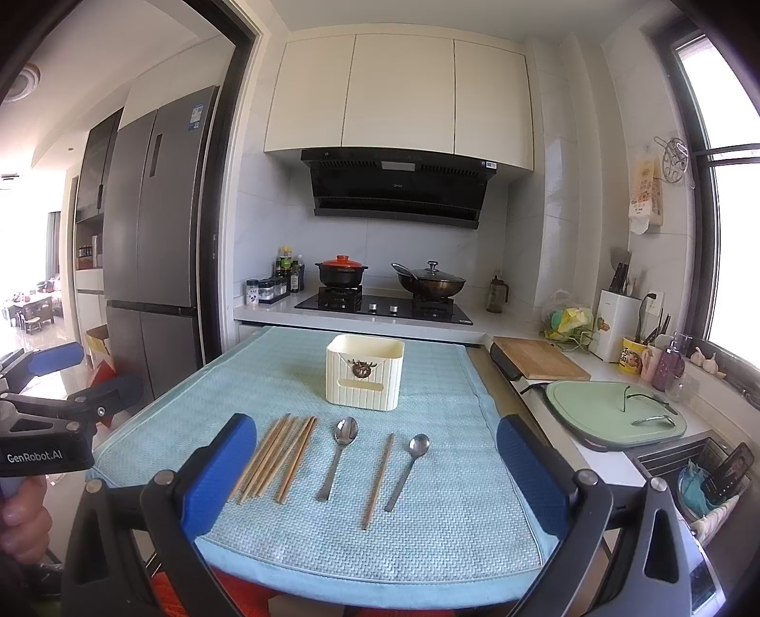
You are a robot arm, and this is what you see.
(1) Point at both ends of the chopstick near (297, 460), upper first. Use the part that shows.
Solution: (316, 417) and (278, 503)
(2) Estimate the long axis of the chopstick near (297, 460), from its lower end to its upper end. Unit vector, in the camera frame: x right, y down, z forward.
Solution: (0.05, -0.19, 0.98)
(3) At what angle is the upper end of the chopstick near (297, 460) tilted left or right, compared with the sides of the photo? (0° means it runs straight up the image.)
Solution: 24° right
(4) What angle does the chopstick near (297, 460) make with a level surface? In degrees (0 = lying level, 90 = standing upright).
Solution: 1°
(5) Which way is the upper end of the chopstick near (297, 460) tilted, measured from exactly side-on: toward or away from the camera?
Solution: away
